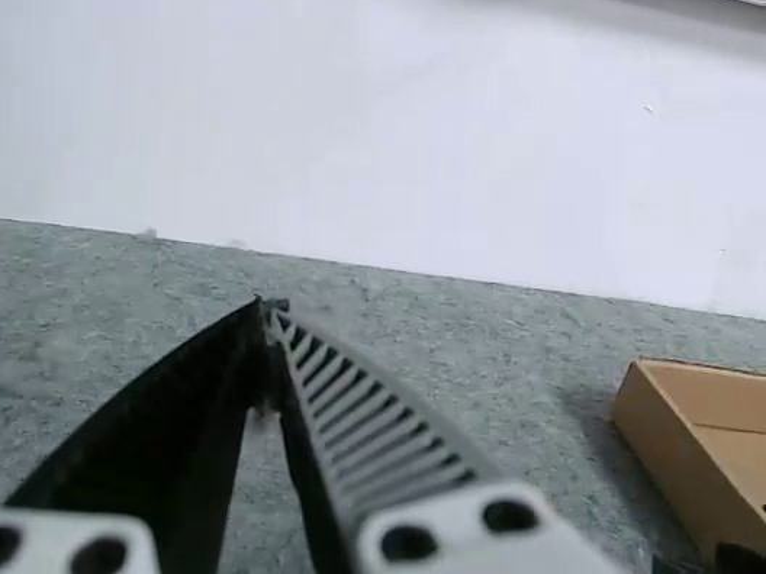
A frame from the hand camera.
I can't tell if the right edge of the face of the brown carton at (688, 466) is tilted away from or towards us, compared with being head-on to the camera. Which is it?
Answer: towards
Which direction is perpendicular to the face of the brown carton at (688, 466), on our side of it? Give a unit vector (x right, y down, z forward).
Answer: x=-0.97, y=-0.11, z=-0.22
